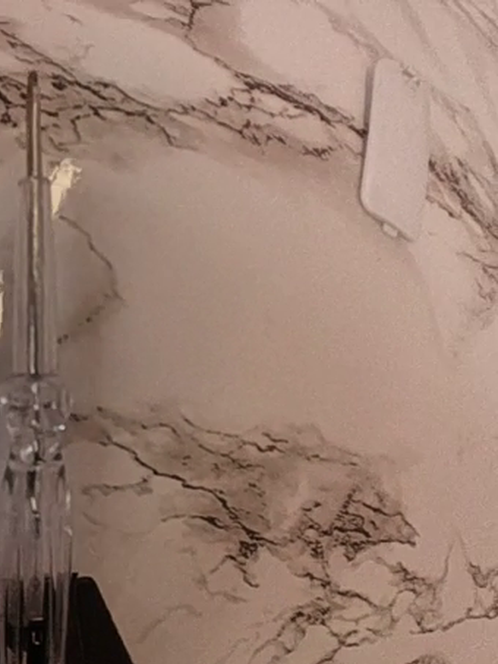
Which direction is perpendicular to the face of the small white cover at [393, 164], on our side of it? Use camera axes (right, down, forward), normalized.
[0.49, -0.06, -0.87]
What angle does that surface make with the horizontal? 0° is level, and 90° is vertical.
3 degrees
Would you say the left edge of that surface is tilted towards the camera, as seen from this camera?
yes
